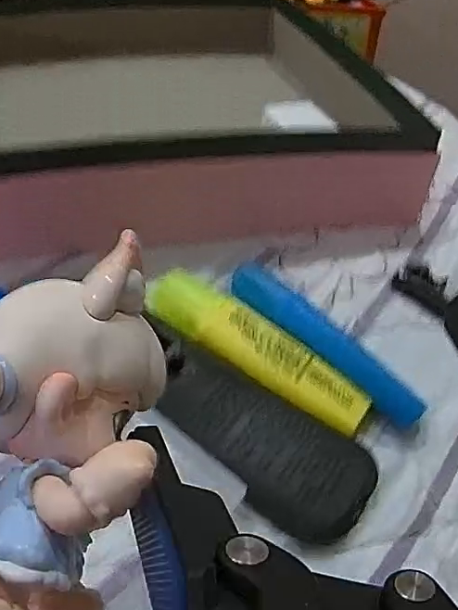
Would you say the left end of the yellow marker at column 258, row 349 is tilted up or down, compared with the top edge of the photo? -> up
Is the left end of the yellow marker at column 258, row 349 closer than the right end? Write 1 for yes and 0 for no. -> 0
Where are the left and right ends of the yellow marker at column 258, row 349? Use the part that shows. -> column 153, row 277 and column 361, row 422
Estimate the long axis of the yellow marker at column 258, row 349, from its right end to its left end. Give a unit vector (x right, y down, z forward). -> [-0.81, -0.53, 0.27]
